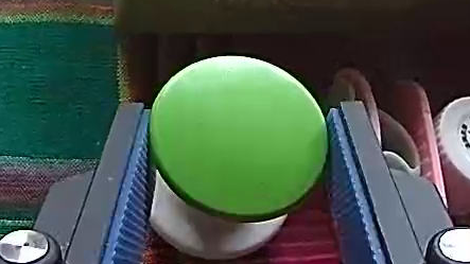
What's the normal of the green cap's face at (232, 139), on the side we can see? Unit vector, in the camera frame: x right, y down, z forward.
[0.10, -0.40, -0.91]
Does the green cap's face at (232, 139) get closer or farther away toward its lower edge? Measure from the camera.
closer
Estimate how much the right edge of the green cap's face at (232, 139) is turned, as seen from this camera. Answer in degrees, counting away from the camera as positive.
6
